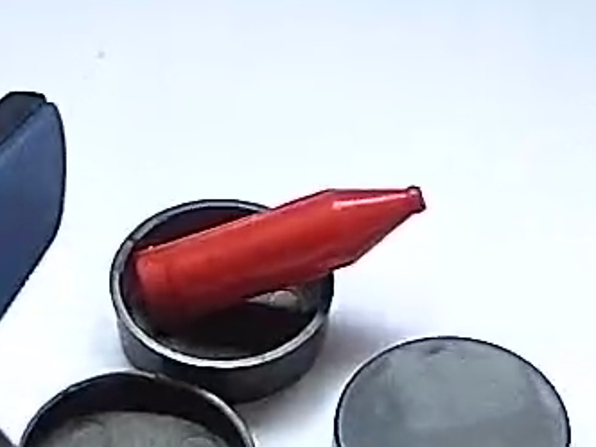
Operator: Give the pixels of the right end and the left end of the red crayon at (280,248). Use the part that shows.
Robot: (421,196) and (137,298)
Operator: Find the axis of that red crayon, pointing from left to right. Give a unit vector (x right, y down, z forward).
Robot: x=0.93, y=-0.35, z=-0.10
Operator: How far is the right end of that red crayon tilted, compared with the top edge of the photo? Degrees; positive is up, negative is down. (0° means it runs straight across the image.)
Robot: 20
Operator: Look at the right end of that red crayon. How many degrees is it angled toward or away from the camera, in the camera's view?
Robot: toward the camera by 7°
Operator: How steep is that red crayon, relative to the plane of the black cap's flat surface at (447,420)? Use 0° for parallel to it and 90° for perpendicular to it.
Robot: 18°
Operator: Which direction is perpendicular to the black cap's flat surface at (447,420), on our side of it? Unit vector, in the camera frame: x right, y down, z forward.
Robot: x=0.02, y=-0.65, z=-0.76
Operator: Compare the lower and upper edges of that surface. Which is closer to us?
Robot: the lower edge
